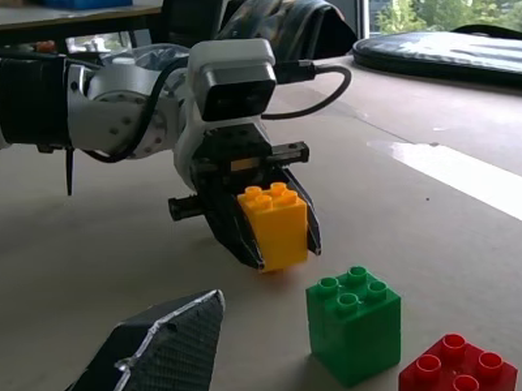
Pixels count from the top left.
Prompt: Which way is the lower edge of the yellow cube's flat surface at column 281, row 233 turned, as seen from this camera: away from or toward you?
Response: away

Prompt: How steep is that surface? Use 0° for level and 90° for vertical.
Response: 85°

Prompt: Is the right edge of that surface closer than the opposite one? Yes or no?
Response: no

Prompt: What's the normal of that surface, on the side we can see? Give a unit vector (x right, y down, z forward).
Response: [0.24, 0.45, -0.86]

